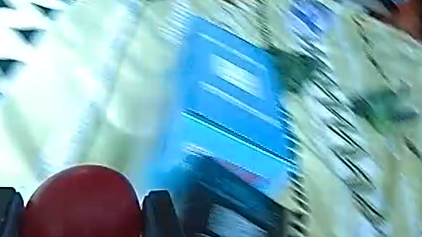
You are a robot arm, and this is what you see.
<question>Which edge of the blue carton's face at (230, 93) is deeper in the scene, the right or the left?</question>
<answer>the right edge</answer>
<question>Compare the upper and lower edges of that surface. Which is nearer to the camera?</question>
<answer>the lower edge</answer>
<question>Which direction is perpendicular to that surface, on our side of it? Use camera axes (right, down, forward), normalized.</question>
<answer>[0.50, -0.74, -0.45]</answer>
